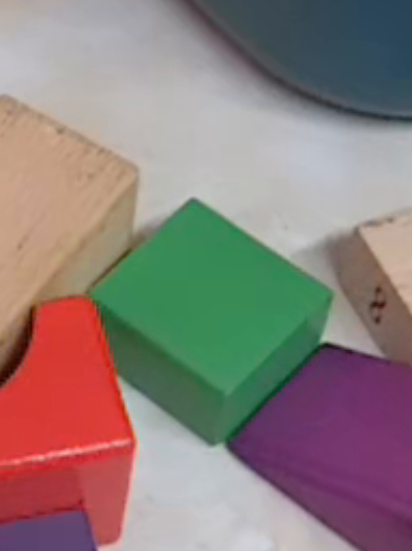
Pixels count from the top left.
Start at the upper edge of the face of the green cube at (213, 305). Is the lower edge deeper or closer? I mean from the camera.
closer
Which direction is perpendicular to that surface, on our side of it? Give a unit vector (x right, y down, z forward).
(0.10, -0.63, -0.77)
